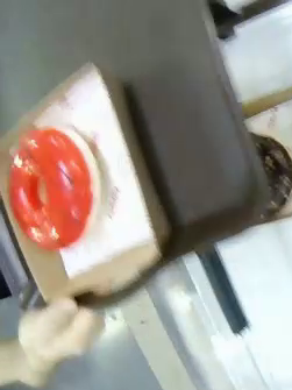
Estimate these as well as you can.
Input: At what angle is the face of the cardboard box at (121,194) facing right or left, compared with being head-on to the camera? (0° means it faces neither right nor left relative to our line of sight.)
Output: Left by 34°
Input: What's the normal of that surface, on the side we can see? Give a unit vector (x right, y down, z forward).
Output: x=-0.51, y=0.17, z=-0.85
